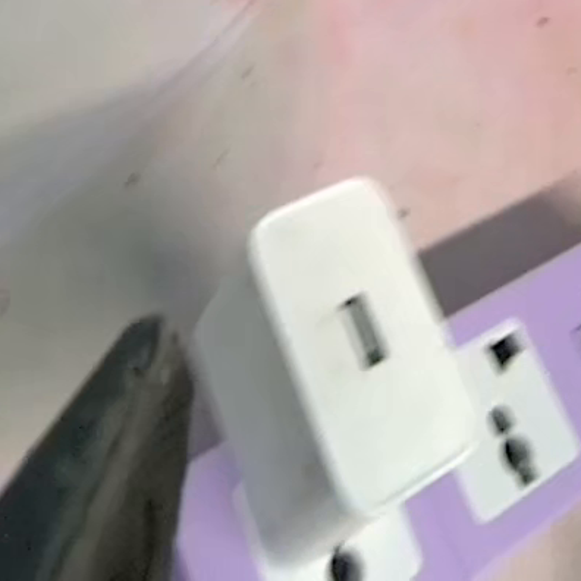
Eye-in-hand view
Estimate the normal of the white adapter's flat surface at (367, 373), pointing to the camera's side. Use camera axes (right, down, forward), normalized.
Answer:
(0.26, -0.33, -0.91)
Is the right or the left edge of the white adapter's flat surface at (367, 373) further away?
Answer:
The right edge.
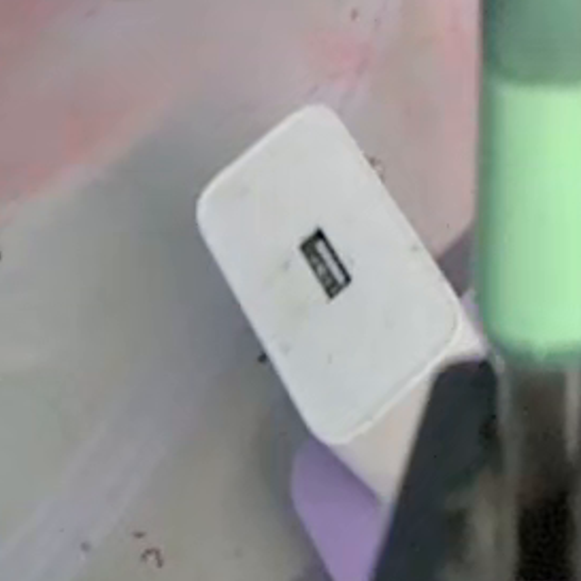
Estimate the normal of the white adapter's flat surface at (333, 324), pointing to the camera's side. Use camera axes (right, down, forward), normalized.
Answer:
(-0.31, -0.29, -0.91)
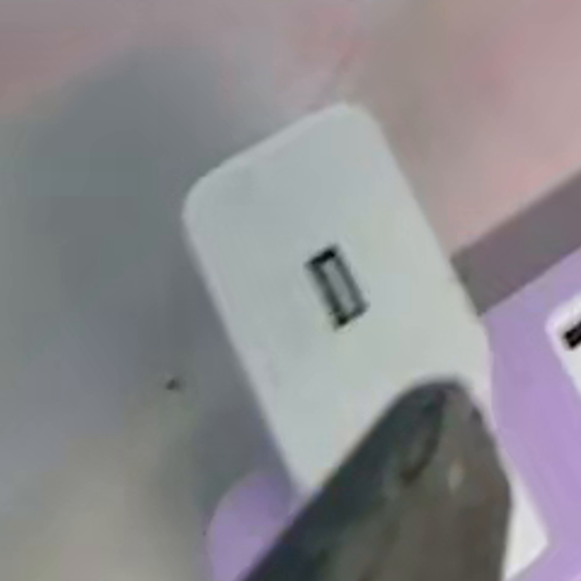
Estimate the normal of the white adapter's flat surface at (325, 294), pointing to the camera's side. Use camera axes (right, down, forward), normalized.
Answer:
(-0.16, -0.32, -0.93)
